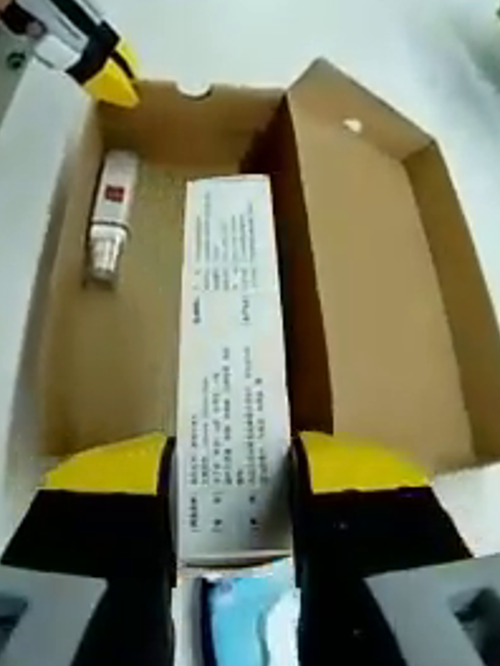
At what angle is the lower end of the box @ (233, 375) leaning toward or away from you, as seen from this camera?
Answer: 25° toward
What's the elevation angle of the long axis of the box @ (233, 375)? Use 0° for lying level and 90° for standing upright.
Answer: 0°
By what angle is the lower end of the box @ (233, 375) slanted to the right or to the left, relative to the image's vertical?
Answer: 1° left
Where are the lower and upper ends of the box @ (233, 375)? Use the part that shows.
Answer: (228, 573) and (237, 174)
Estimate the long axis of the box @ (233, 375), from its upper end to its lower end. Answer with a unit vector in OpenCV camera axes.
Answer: [0.00, 0.90, -0.44]
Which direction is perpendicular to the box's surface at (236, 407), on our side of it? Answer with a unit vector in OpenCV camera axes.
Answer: [-0.04, -0.44, -0.89]
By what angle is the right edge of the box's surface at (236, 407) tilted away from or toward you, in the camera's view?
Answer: 4° toward
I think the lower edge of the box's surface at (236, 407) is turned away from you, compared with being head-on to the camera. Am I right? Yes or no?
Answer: no
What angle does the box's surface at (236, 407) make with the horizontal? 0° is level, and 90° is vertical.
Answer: 11°
